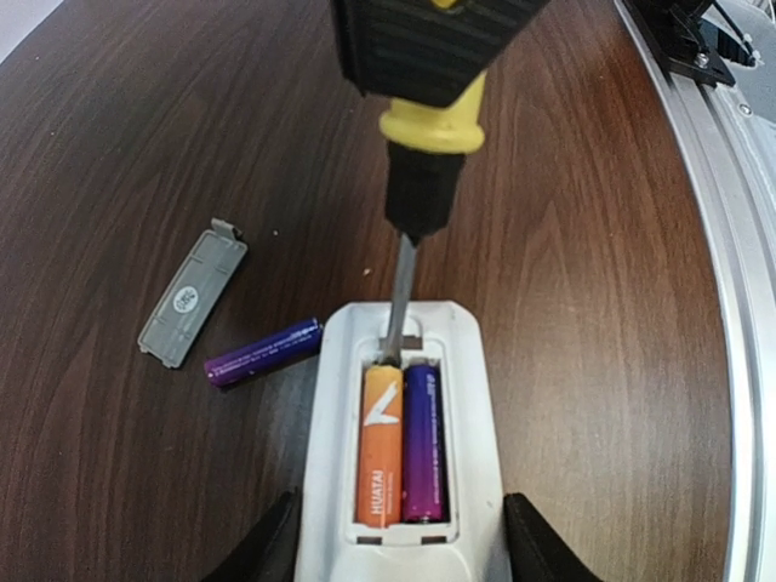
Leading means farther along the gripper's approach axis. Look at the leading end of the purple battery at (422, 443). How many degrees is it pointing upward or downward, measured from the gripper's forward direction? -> Up by 23°
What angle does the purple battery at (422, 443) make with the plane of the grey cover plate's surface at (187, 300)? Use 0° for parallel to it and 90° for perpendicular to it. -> 19°
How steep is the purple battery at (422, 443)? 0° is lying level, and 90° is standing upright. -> 19°
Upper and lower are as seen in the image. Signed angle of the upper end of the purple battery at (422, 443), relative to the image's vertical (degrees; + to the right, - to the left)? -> -2
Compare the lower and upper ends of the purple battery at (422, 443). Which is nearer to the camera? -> Lower
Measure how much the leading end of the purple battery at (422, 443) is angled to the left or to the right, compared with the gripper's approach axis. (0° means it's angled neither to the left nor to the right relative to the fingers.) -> Left by 1°
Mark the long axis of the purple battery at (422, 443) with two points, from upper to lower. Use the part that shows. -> (419, 365) and (425, 522)
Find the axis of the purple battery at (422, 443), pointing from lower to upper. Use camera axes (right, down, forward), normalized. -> x=0.01, y=-0.72, z=0.70
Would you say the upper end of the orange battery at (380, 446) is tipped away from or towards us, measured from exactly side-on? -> Away
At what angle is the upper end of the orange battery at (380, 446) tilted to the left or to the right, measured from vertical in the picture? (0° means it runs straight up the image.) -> Right by 2°
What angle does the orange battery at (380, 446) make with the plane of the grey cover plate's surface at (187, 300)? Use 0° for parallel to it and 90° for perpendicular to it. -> 17°
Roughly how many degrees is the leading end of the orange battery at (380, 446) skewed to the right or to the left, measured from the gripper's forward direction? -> Right by 1°
